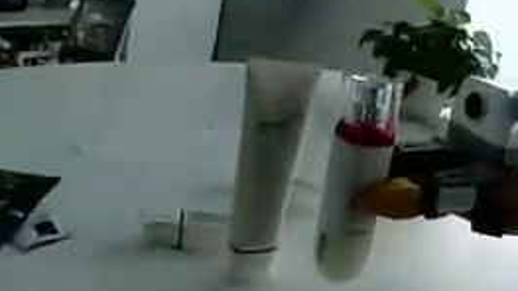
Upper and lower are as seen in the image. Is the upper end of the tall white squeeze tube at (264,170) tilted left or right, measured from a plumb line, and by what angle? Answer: 1 degree left.
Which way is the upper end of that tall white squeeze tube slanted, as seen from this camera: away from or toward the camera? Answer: Toward.
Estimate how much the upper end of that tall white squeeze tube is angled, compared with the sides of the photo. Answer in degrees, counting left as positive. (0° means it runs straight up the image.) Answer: -10
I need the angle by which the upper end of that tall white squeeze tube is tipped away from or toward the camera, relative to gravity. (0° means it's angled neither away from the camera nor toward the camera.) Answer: 2 degrees away.
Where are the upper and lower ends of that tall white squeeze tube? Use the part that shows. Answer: (285,61) and (245,279)
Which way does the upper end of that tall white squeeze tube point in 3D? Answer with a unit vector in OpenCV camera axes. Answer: [0.16, -0.94, -0.32]
